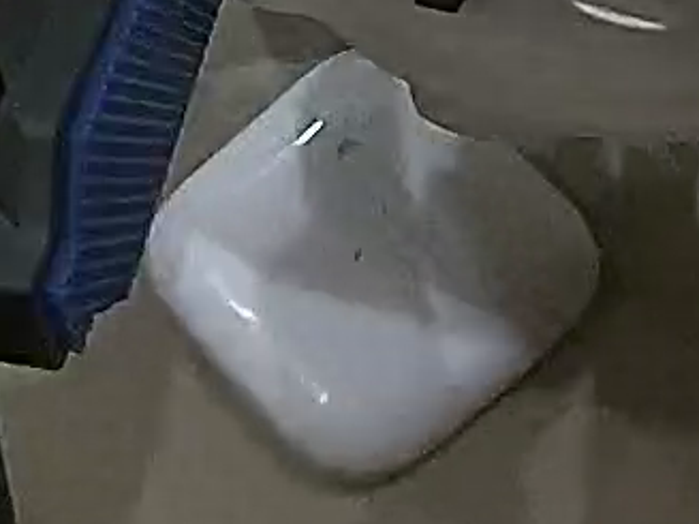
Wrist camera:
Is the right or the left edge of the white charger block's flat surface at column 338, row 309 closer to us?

Right.

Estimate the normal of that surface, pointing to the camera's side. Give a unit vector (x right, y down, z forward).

x=-0.19, y=-0.03, z=-0.98

